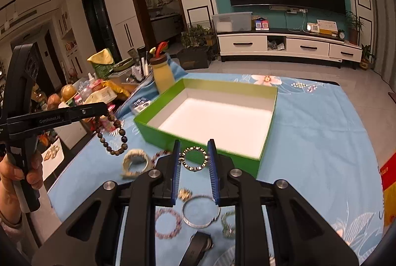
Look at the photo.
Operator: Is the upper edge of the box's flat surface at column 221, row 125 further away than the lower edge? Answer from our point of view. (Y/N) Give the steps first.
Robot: Normal (right, down, forward): x=-0.19, y=-0.69, z=-0.70
Result: Y
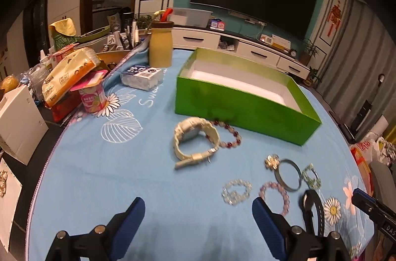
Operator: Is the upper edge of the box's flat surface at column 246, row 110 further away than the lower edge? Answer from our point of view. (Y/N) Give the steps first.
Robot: Normal (right, down, forward): x=-0.15, y=0.71, z=-0.69
Result: N
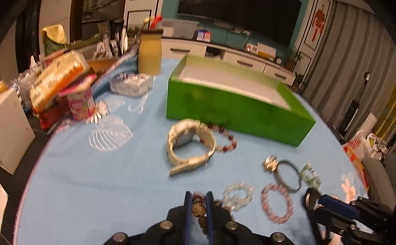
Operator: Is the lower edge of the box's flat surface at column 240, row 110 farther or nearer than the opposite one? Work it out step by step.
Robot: Normal (right, down, forward): x=-0.06, y=0.60, z=-0.80
Result: Farther
